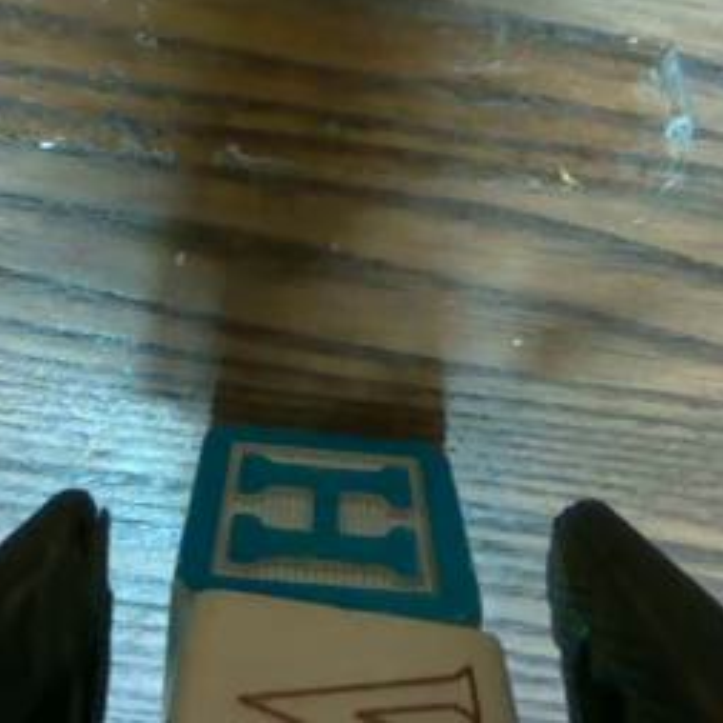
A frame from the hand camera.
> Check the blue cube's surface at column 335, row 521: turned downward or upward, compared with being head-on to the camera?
Up
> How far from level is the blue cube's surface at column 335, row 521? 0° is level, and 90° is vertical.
89°
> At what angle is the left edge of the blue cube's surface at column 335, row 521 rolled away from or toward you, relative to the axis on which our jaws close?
6° toward
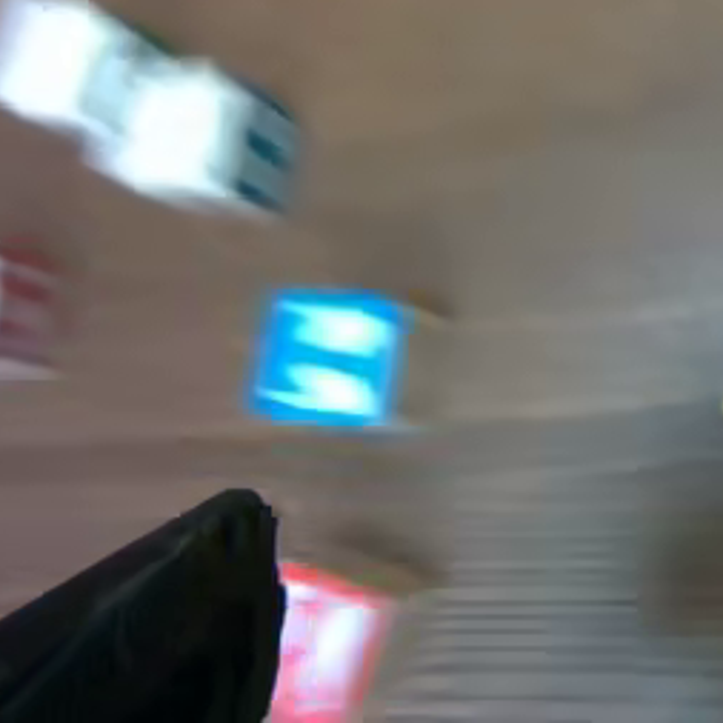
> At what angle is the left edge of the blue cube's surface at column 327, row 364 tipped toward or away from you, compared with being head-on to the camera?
29° away
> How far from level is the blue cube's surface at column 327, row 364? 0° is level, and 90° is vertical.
1°
